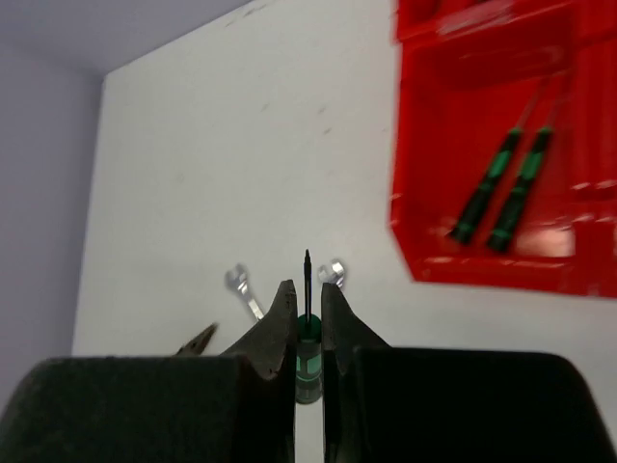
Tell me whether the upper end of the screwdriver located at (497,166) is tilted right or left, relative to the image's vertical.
right
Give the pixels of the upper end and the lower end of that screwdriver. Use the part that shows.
(544,80) and (457,241)
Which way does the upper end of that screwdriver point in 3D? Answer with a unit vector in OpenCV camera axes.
[0.46, -0.89, -0.06]
